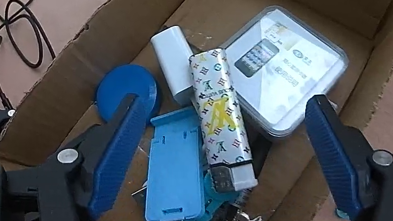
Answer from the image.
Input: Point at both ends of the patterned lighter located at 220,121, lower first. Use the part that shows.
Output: 237,191 and 204,51
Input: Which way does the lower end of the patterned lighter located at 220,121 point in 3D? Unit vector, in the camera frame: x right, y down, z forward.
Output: [0.19, 0.95, -0.24]
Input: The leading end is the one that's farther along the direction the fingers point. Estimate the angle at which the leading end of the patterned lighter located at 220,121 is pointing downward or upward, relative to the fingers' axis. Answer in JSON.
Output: {"direction": "up", "degrees": 45}
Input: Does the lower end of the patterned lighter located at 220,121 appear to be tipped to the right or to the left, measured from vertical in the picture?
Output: right
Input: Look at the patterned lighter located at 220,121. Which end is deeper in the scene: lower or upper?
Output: the upper end
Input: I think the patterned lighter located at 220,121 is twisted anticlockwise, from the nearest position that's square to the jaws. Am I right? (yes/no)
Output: yes
